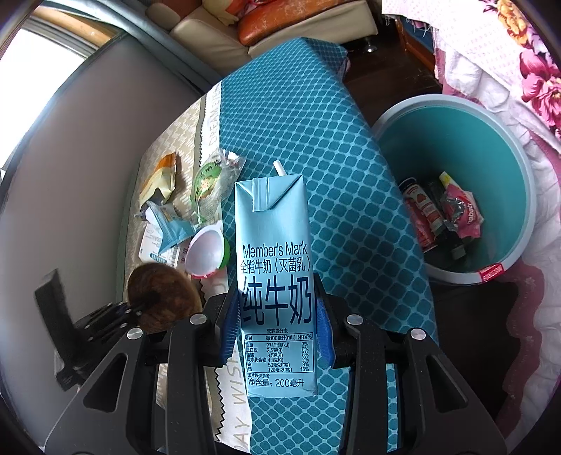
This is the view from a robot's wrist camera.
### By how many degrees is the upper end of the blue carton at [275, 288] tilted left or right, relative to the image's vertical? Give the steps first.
Ends: upper [269, 176]; lower [282, 398]
Result: left by 3 deg

